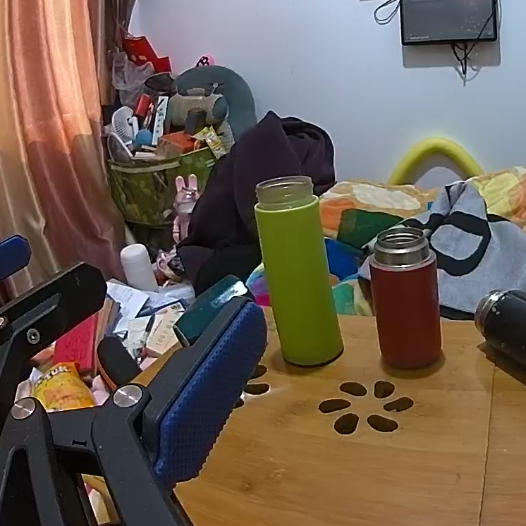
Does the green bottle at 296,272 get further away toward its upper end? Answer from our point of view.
No
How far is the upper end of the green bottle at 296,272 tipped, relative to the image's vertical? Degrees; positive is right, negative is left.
-10
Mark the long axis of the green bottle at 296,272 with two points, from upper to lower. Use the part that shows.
282,177 and 314,365
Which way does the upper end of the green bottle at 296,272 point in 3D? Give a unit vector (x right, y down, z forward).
x=-0.16, y=-0.93, z=-0.33
